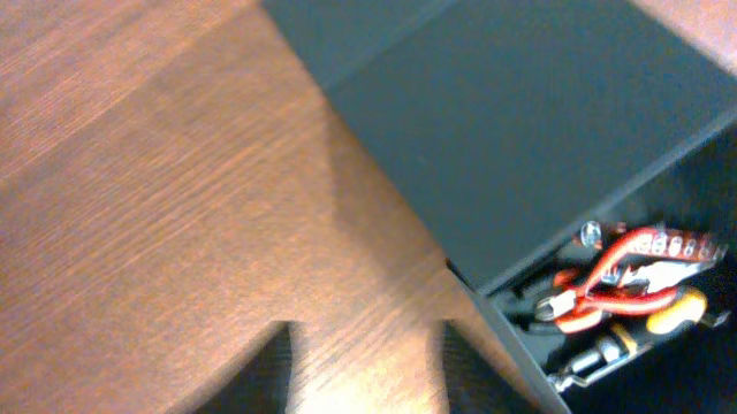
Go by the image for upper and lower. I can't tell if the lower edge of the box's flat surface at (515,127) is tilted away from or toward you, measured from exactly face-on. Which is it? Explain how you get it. Normal (right, down, forward): [-0.22, -0.27, -0.94]
Result: Toward.
